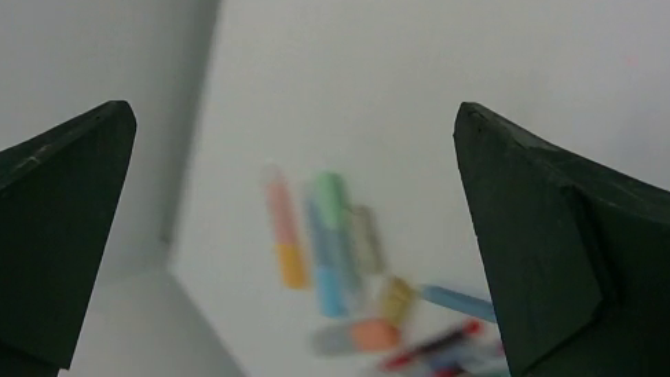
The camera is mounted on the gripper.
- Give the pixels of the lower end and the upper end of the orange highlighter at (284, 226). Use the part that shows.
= (296, 290) and (272, 166)
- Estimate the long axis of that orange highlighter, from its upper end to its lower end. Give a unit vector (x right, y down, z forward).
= (0.21, 0.98, 0.03)
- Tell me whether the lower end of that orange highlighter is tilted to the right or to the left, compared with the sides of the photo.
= Right.
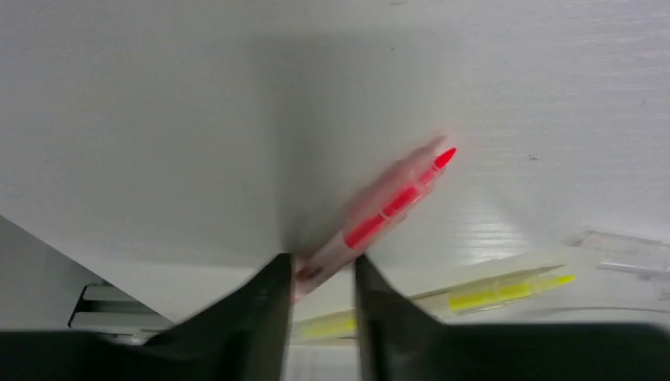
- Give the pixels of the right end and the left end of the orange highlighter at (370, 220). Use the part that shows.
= (450, 142) and (291, 295)
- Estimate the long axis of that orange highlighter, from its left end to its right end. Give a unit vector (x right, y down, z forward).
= (0.46, -0.55, -0.69)
